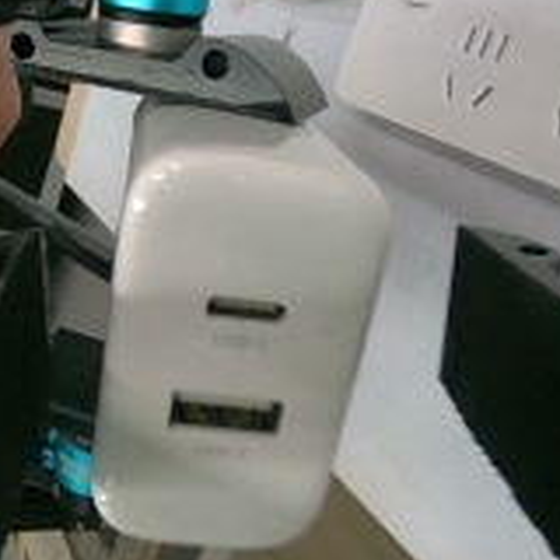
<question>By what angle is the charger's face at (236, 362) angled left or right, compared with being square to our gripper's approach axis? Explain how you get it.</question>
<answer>Normal (right, down, forward): [0.04, 0.31, -0.95]
Fingers: [-0.14, -0.29, 0.95]
Result: 5° left</answer>
